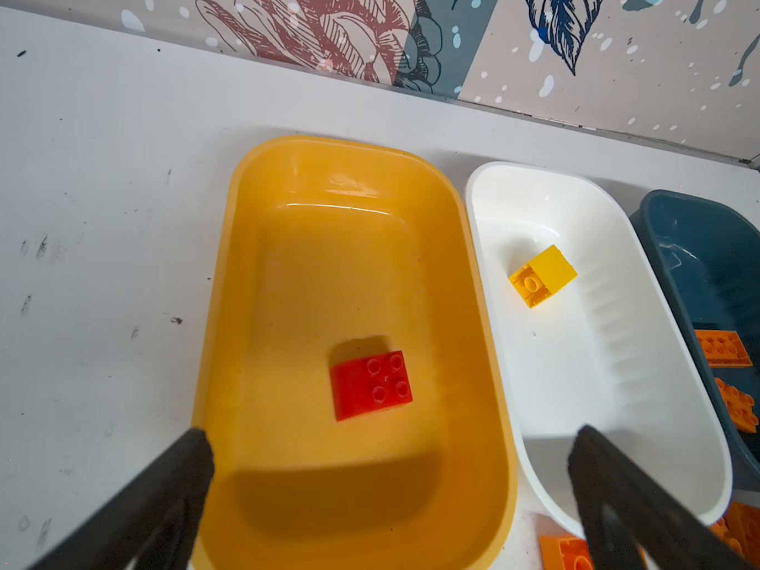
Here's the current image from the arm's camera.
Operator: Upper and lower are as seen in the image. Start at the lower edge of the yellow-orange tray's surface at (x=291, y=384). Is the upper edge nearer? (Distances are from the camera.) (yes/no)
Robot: no
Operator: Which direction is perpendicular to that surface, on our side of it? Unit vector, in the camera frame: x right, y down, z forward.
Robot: x=0.26, y=-0.38, z=-0.89
